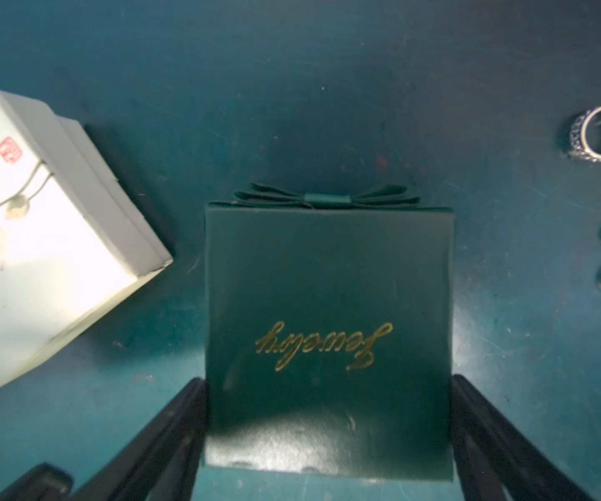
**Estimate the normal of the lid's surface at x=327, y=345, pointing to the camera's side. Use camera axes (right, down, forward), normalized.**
x=-0.06, y=-0.02, z=-1.00

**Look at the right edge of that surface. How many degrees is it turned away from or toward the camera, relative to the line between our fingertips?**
0 degrees

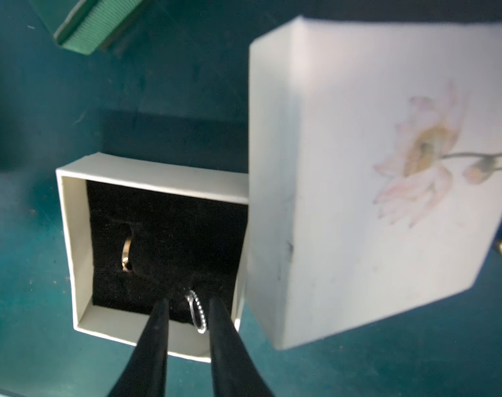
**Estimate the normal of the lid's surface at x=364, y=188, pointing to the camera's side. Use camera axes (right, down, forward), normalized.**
x=0.47, y=0.25, z=-0.85

